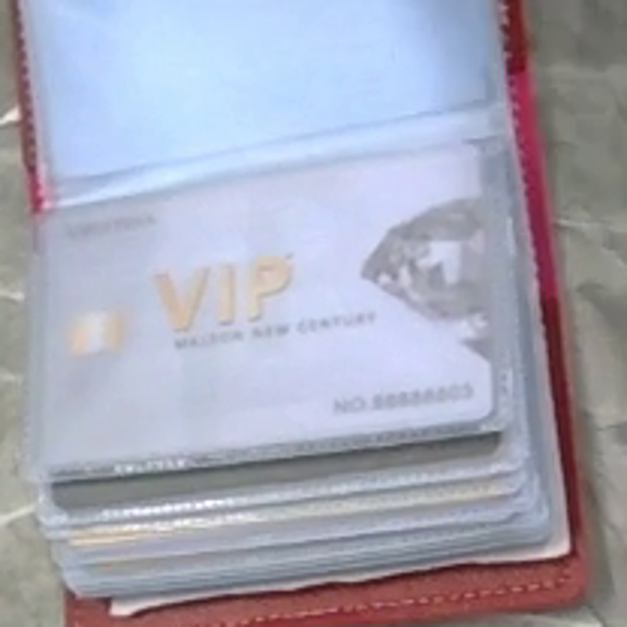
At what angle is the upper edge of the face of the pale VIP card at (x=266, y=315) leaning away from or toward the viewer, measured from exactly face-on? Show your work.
Normal (right, down, forward): [-0.29, -0.41, -0.87]
Result: 25° away
